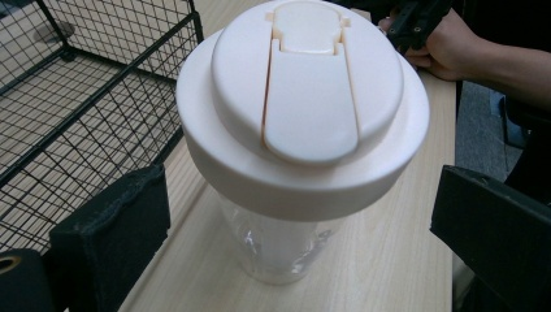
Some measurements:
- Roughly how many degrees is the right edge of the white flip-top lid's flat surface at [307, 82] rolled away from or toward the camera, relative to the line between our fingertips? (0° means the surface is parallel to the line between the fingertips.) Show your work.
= Normal (right, down, forward): x=0.04, y=-0.55, z=-0.84
Line between the fingertips: x=1.00, y=0.00, z=0.00
Result: Away from the camera by 2°.
